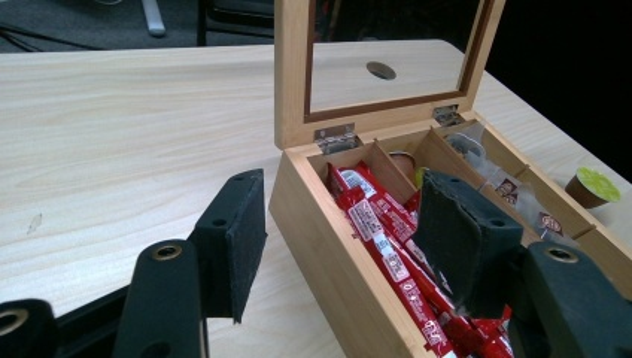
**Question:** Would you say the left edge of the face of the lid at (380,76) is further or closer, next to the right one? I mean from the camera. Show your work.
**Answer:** Normal (right, down, forward): (0.56, 0.26, -0.78)
Result: Closer

